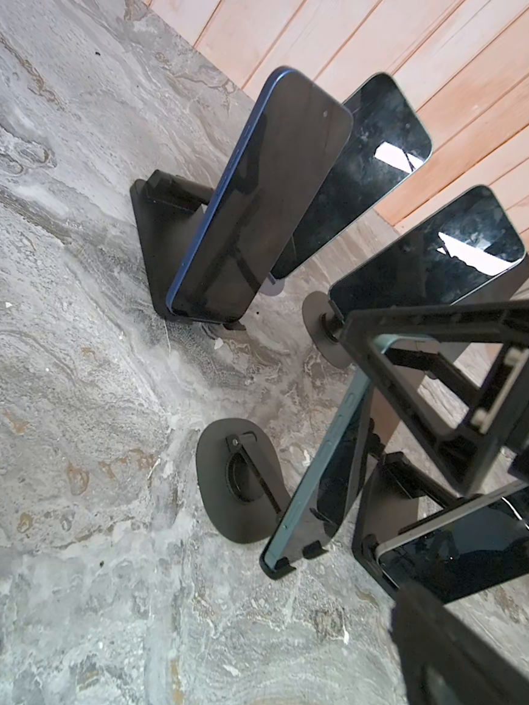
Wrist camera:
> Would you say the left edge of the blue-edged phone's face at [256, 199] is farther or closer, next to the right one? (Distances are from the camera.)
closer
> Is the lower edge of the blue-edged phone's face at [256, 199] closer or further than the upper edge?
further
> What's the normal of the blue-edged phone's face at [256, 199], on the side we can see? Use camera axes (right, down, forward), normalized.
x=0.53, y=0.65, z=-0.54
